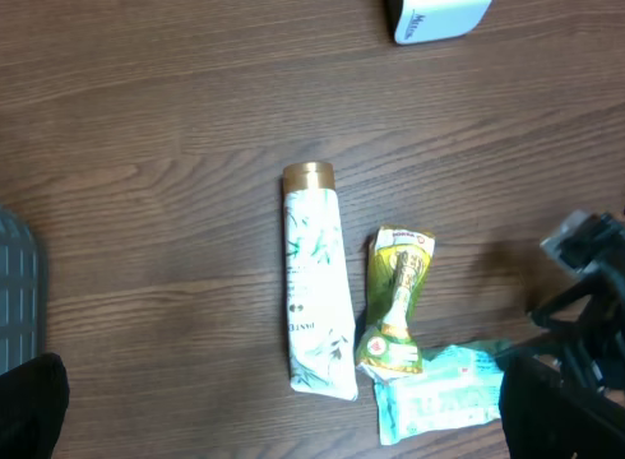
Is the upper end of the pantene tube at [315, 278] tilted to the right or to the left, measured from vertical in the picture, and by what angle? left by 5°
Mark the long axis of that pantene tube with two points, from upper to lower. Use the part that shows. [304, 162] and [326, 401]
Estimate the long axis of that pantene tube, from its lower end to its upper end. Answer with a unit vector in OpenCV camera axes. (-0.09, -0.99, 0.13)
